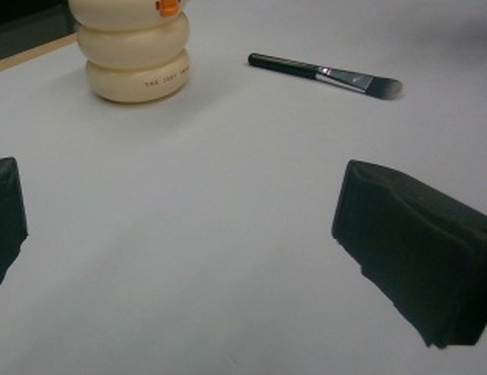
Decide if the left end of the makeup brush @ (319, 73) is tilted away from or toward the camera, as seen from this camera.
away
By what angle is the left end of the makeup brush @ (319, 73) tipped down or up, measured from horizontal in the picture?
up by 12 deg
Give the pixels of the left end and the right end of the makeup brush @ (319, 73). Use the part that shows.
(248, 57) and (400, 91)
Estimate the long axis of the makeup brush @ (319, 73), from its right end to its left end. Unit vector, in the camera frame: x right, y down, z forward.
[-0.85, -0.40, 0.35]
